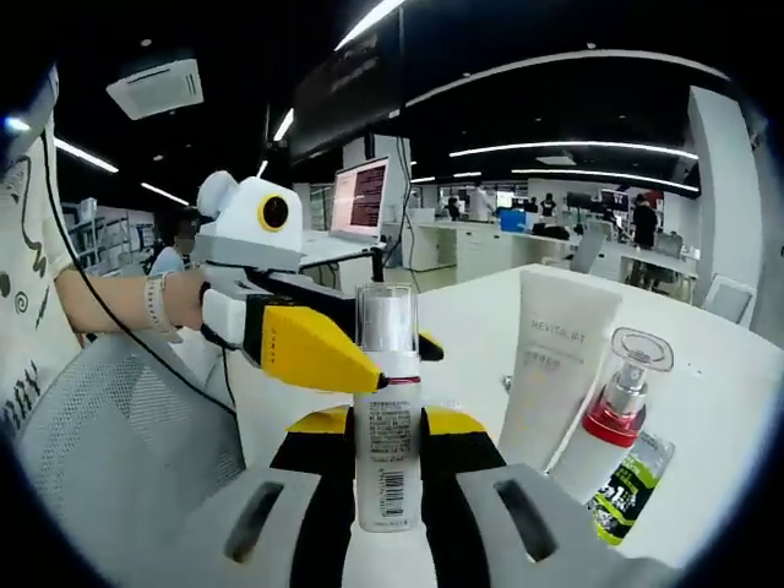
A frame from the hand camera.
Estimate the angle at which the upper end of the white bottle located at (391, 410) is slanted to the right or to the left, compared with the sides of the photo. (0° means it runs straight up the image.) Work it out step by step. Ends: upper (394, 284); lower (387, 532)
Result: Right by 2°
